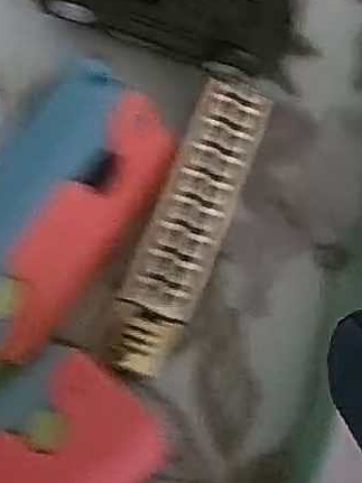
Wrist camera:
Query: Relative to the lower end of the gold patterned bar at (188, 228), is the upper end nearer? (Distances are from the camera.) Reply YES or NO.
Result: NO
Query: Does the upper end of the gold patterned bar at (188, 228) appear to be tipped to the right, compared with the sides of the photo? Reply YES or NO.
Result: YES
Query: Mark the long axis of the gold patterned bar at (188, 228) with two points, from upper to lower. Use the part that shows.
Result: (245, 81) and (124, 373)
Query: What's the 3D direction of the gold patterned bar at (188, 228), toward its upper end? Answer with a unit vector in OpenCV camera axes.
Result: [0.38, -0.91, 0.15]
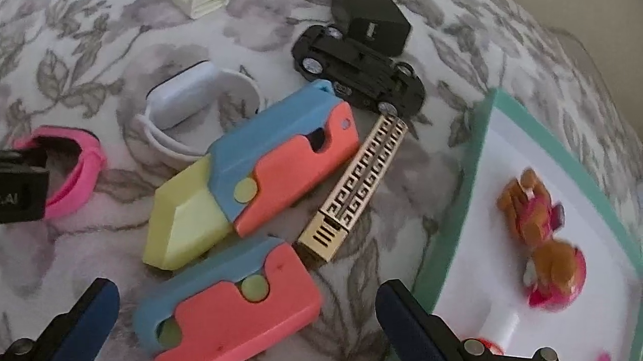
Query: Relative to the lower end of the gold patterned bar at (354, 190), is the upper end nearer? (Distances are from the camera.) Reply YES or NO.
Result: NO
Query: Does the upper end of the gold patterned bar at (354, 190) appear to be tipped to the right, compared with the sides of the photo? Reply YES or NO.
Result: YES
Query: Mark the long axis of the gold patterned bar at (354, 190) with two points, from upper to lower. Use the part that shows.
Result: (397, 116) and (307, 261)
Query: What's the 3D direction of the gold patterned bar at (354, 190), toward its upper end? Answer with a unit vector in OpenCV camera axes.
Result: [0.52, -0.74, 0.43]
